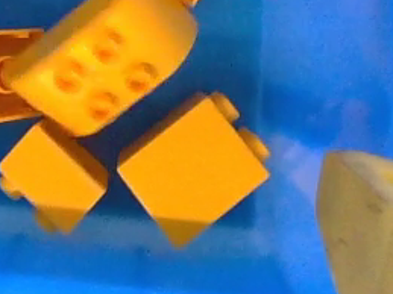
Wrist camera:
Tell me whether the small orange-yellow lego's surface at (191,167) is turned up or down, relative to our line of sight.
down
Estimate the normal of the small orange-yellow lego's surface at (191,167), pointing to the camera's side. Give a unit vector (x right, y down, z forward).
(0.09, 0.15, -0.98)
